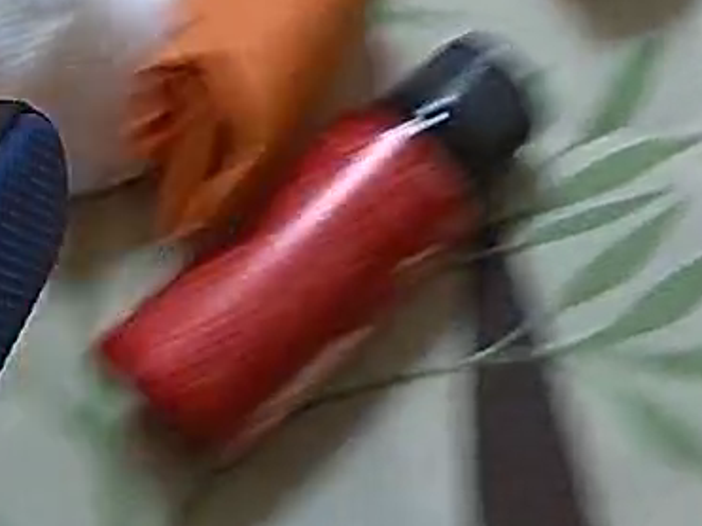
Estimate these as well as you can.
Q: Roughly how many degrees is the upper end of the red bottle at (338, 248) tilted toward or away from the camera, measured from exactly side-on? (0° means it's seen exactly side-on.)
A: 16 deg away from the camera
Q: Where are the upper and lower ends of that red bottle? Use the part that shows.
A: (509, 63) and (163, 426)
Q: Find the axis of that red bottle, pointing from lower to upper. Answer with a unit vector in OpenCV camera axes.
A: (0.65, -0.71, 0.26)
